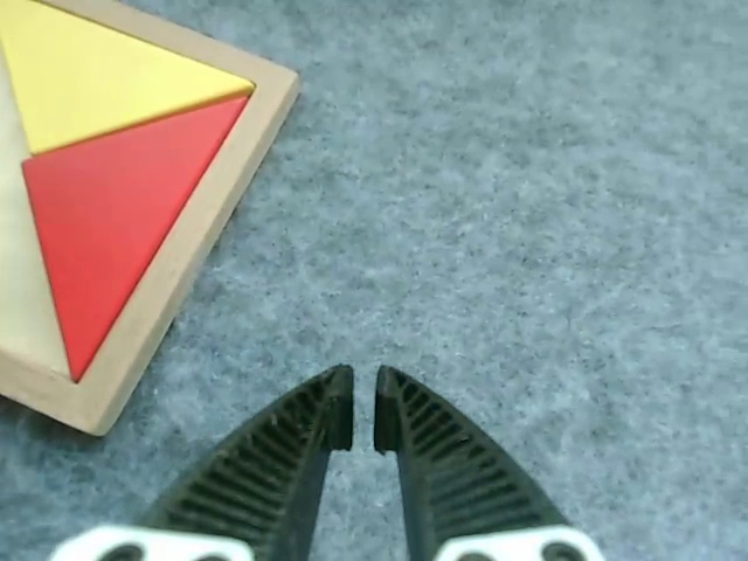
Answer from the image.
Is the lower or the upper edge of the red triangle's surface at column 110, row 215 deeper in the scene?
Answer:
upper
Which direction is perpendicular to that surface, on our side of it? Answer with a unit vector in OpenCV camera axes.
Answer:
x=0.05, y=-0.29, z=-0.96
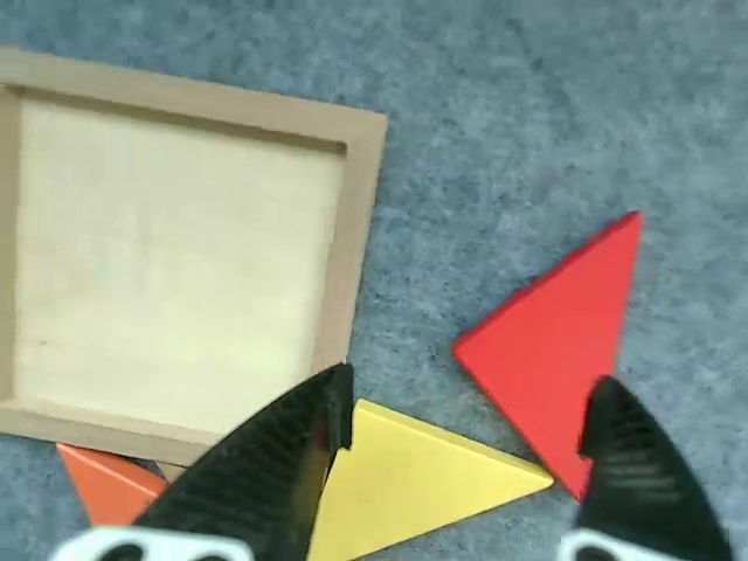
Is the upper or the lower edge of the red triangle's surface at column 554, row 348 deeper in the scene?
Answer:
lower
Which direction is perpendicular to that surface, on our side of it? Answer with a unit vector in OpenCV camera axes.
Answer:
x=-0.04, y=0.20, z=-0.98
